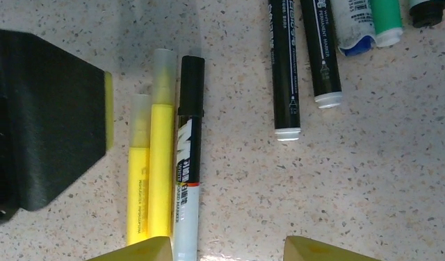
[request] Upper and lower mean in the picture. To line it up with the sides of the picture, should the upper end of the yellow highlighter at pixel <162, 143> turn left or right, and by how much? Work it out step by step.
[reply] Ends: upper <166, 49>; lower <159, 236>
Result: turn it left by 2 degrees
